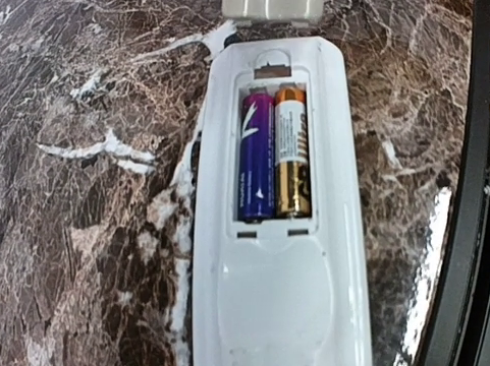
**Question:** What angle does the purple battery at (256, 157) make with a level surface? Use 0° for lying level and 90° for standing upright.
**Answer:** 1 degree

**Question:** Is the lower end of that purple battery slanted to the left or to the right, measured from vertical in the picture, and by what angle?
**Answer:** 0 degrees

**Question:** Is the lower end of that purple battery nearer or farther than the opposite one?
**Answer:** nearer

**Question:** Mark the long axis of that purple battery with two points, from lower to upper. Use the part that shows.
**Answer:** (256, 221) and (257, 92)

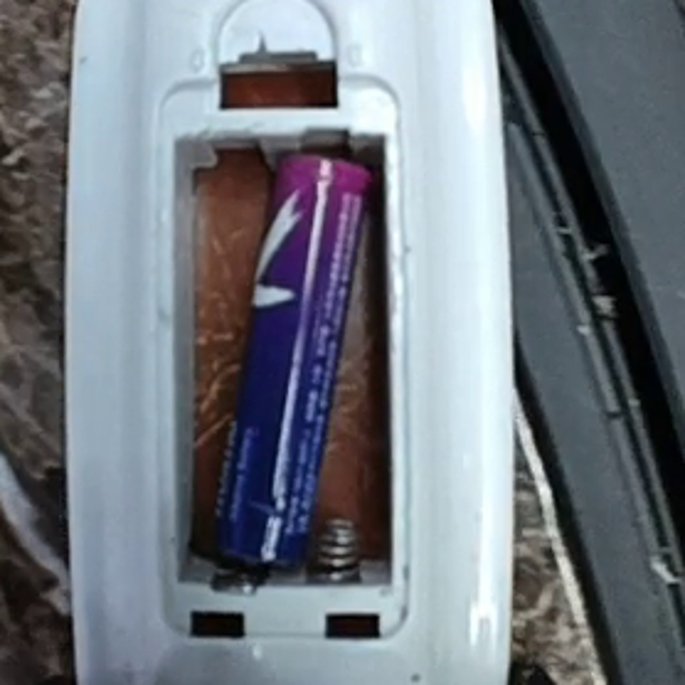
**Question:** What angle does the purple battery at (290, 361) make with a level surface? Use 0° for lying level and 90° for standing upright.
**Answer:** 5 degrees

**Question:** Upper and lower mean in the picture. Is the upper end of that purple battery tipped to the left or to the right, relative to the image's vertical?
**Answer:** to the right

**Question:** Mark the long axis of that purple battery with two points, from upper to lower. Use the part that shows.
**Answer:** (325, 157) and (254, 565)

